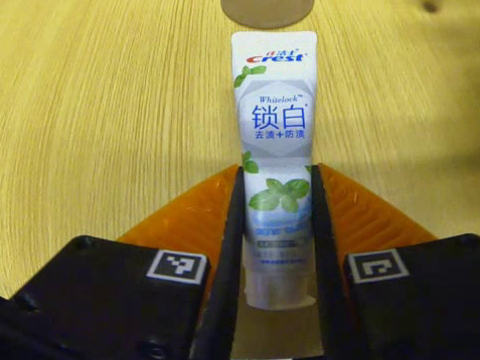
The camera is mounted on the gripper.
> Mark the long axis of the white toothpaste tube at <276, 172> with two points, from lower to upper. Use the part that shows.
<280, 309> and <274, 31>
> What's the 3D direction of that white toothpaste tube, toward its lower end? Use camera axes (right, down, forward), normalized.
[0.01, 0.98, 0.19]
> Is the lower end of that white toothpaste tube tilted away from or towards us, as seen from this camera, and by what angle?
12 degrees away from us.
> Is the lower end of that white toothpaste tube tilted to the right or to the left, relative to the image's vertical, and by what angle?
1 degree to the right.
